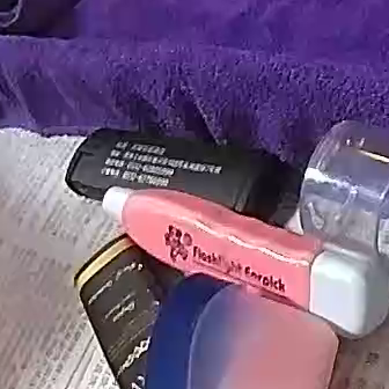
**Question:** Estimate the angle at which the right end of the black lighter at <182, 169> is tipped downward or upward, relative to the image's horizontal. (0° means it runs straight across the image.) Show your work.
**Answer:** Ends: right <296, 188>; left <68, 152>
Result: downward by 9 deg

